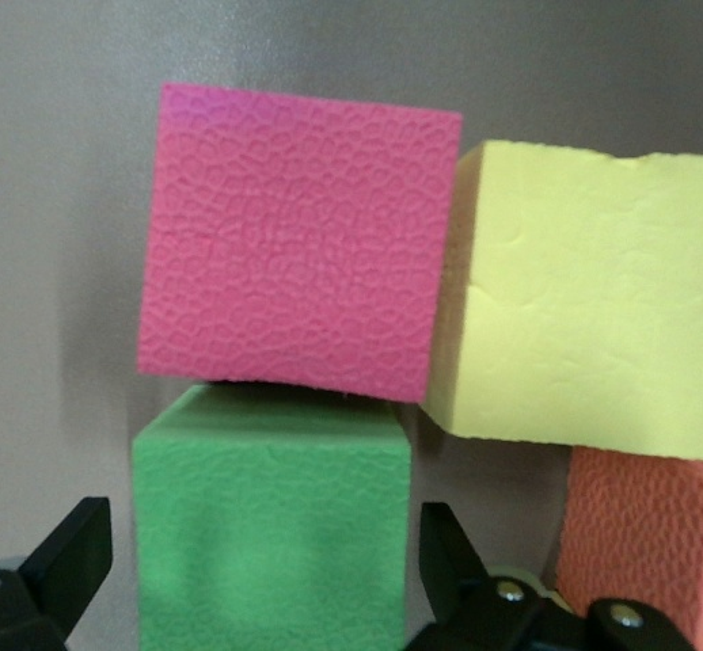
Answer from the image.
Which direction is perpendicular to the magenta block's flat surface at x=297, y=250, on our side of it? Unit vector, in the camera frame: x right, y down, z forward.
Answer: x=0.09, y=0.07, z=-0.99
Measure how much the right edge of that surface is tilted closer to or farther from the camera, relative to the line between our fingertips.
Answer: 0 deg
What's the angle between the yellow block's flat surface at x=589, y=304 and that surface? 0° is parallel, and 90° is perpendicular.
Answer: 1 deg
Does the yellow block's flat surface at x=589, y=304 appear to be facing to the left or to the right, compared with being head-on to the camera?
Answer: to the right
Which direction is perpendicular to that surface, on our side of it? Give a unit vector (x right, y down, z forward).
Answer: x=0.09, y=0.05, z=-0.99
